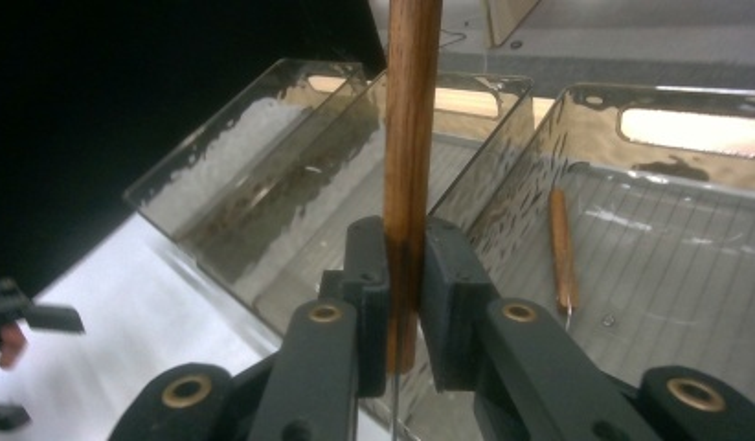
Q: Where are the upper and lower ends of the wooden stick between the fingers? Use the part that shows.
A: (413,0) and (401,371)
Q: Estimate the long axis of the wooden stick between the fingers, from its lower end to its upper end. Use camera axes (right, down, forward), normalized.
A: [0.01, -0.95, -0.30]
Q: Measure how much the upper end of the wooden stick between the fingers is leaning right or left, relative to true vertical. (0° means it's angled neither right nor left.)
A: 28 degrees right
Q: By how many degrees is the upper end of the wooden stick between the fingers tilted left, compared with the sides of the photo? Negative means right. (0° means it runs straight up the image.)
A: -2
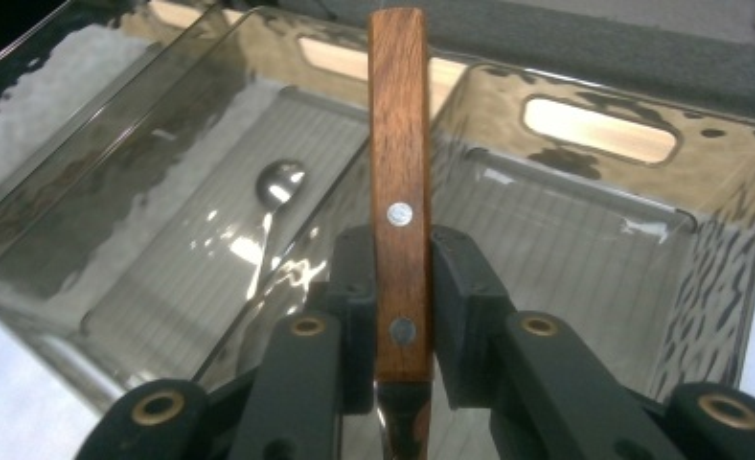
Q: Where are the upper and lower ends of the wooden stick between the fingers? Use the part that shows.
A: (398,8) and (405,381)
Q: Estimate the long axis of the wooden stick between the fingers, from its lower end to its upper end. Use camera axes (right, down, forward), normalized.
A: [-0.01, -0.99, 0.13]
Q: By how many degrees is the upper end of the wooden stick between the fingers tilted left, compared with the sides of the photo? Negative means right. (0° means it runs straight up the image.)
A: 1
